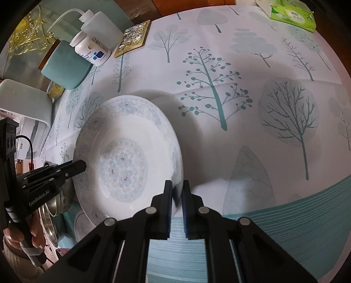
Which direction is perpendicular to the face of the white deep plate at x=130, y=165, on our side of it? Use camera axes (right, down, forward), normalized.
x=-0.32, y=-0.13, z=-0.94
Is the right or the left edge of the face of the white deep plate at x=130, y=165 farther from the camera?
left
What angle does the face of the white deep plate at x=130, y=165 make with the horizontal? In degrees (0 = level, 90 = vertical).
2 deg
